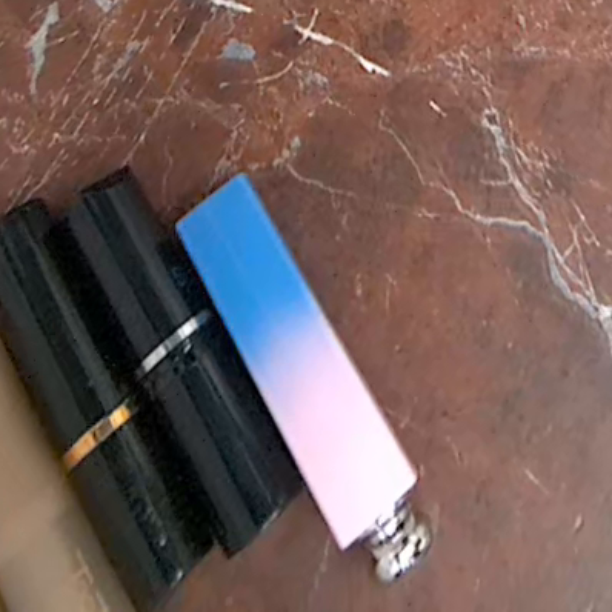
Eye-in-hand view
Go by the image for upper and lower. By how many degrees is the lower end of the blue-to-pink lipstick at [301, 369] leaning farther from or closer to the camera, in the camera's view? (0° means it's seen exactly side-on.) 0 degrees
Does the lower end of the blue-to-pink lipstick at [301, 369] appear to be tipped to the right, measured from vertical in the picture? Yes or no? yes
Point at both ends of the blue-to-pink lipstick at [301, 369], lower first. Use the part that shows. [408, 570] and [209, 195]
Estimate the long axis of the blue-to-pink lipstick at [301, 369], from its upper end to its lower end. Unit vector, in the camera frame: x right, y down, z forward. [0.56, 0.83, -0.04]
